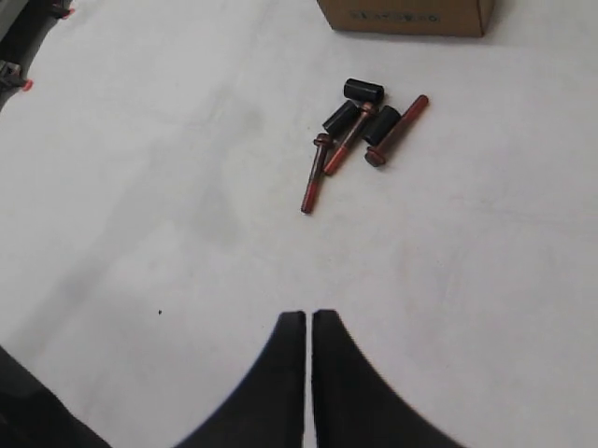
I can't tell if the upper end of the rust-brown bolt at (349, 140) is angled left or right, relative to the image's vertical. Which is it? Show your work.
Ends: upper (373, 104); lower (327, 175)
Result: right
